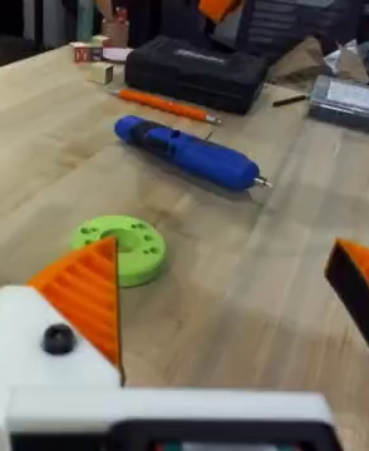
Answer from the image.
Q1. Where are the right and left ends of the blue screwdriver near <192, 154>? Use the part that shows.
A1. <271, 186> and <115, 123>

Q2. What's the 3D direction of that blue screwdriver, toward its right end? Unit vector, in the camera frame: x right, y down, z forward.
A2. (0.82, 0.42, -0.38)

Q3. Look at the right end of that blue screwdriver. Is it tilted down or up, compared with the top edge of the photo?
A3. down

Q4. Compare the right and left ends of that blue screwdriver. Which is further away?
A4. left

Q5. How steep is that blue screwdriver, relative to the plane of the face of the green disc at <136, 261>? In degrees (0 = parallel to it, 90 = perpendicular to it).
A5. 3 degrees

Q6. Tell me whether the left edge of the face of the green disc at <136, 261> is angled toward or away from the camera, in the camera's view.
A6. toward

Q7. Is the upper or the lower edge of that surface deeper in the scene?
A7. upper

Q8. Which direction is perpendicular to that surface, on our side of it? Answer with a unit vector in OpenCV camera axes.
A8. (0.19, -0.80, -0.58)

